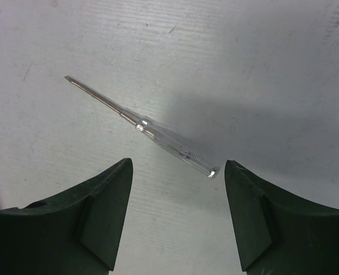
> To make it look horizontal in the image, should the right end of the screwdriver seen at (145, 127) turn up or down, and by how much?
turn it 34° up
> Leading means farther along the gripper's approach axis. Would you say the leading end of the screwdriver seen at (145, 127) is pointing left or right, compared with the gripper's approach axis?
left
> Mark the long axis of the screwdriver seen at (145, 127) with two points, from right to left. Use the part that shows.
(216, 175) and (66, 74)
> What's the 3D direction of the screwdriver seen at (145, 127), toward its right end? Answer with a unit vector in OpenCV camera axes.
x=0.83, y=0.56, z=0.02
